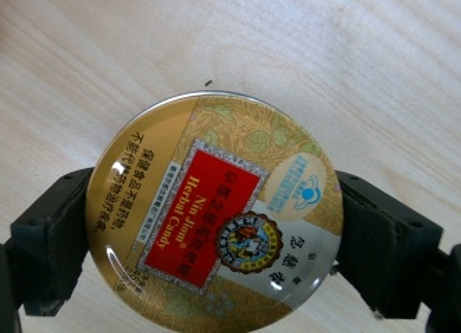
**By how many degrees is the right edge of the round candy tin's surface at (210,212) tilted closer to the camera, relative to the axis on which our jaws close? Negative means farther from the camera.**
3

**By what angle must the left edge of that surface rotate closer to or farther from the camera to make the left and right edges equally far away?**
turn it 3 deg farther from the camera

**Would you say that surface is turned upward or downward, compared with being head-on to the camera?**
downward

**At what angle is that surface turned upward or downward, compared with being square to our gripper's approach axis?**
8 deg upward

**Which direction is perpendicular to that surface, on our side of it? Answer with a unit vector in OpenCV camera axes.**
(0.12, 0.18, -0.98)

